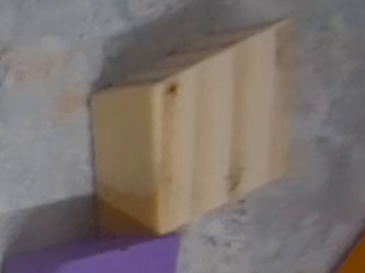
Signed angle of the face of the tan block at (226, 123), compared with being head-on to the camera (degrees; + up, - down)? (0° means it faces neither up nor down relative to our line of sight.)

-5

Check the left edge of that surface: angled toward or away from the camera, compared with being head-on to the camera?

toward the camera

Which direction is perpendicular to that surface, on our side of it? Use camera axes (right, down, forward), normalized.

(0.76, 0.06, -0.64)

